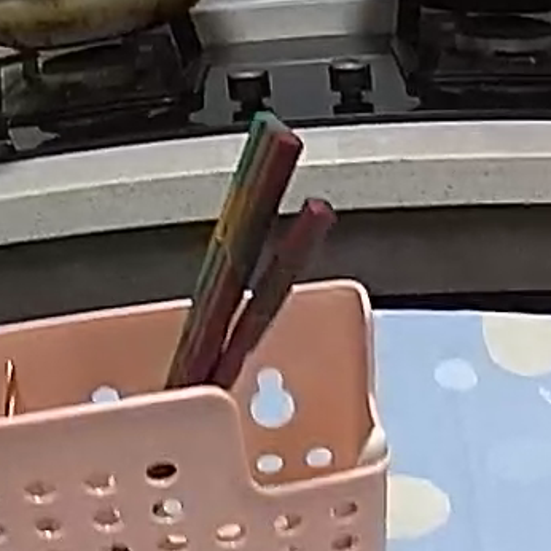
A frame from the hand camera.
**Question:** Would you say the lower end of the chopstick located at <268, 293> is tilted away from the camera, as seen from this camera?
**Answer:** yep

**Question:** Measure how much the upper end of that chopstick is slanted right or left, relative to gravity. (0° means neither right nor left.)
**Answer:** right by 28 degrees

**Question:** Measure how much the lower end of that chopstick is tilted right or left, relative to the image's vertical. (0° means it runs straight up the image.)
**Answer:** left by 29 degrees

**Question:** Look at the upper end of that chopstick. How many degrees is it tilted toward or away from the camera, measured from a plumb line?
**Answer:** toward the camera by 16 degrees

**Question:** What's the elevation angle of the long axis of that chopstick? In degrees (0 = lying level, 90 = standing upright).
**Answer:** 59 degrees

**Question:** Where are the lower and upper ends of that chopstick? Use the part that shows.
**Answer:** <216, 387> and <321, 199>

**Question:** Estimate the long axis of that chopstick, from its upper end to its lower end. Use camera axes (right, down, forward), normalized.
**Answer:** (-0.40, 0.72, 0.57)

